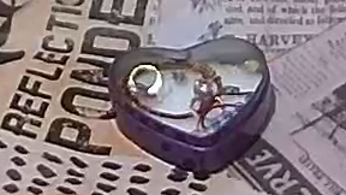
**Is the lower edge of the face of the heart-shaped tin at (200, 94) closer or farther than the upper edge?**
closer

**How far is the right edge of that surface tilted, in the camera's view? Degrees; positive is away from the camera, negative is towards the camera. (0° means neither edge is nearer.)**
-4

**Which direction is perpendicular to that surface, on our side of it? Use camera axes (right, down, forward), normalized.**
(-0.06, -0.72, -0.69)

